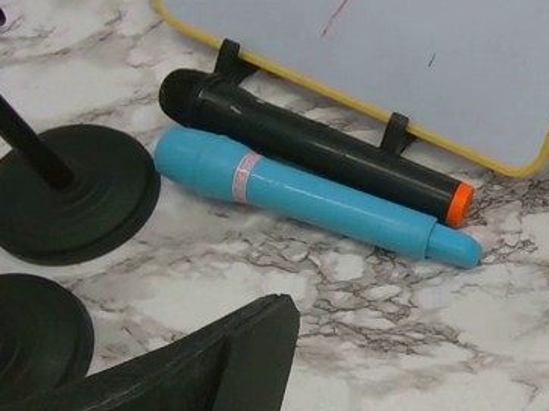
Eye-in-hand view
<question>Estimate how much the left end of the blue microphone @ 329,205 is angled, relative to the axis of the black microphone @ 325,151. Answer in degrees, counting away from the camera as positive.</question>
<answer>-2</answer>
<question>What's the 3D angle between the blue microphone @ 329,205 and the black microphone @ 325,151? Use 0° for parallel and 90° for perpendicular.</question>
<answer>4 deg.</answer>
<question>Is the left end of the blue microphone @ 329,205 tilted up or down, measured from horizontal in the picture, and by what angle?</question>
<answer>Up by 19 deg.</answer>
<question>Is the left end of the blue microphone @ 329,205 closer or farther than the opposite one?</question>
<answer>Farther.</answer>
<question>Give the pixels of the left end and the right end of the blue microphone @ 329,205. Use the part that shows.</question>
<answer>156,146 and 480,257</answer>
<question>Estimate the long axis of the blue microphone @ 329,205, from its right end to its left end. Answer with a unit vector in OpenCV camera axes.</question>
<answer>(-0.89, -0.31, 0.33)</answer>
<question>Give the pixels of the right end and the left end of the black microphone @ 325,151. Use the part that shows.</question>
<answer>468,209 and 161,84</answer>
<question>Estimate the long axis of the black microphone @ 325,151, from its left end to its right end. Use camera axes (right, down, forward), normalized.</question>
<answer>(0.85, 0.37, -0.37)</answer>
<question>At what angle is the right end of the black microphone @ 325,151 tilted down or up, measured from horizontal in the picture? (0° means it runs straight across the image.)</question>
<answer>Down by 22 deg.</answer>
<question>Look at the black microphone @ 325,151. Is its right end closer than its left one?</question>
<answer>Yep.</answer>
